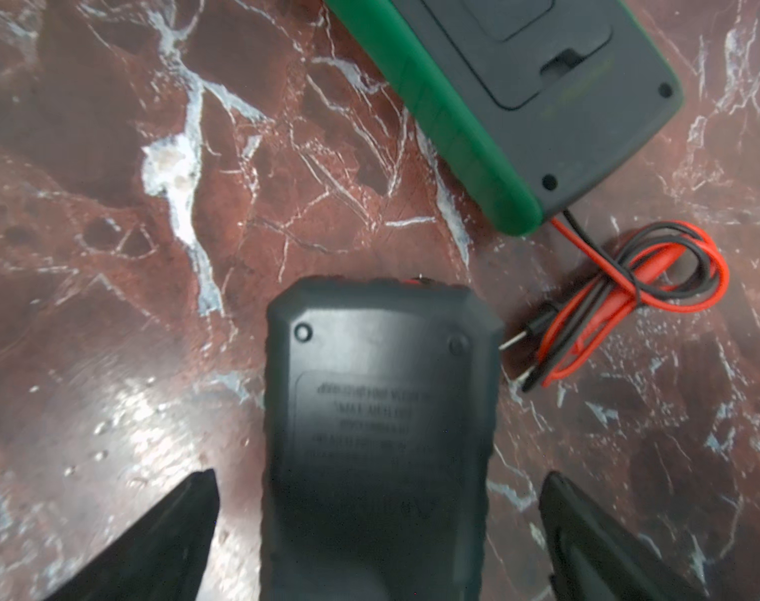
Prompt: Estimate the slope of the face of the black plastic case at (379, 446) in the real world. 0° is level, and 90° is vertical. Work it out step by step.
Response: Normal (right, down, forward): (0.00, -0.05, -1.00)
Up: (0.18, -0.06, -0.98)
Result: 10 deg.

